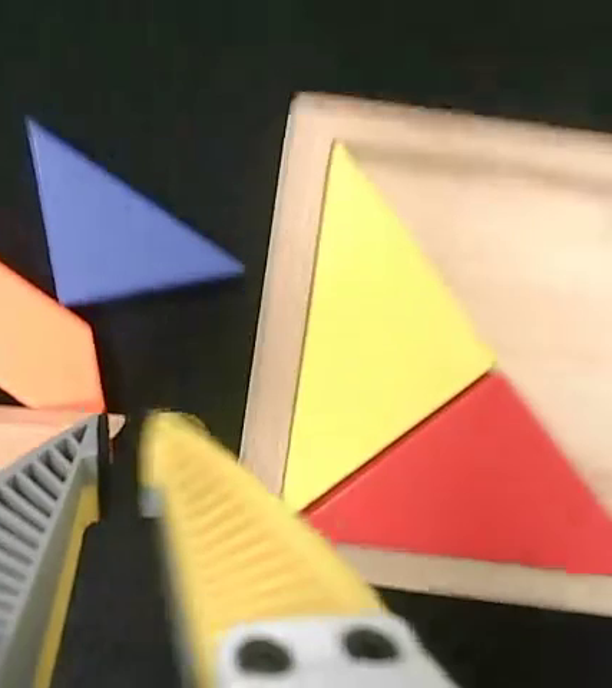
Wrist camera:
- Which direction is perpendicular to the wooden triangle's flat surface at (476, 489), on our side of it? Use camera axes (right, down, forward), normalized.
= [0.27, 0.05, -0.96]
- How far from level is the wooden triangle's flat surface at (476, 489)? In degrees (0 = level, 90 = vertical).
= 1 degree
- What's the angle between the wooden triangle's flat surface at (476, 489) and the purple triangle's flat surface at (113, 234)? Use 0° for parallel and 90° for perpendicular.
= 1 degree
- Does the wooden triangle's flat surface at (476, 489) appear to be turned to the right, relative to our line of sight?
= Yes
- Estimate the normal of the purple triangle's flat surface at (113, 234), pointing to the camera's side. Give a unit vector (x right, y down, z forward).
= [0.26, 0.04, -0.97]
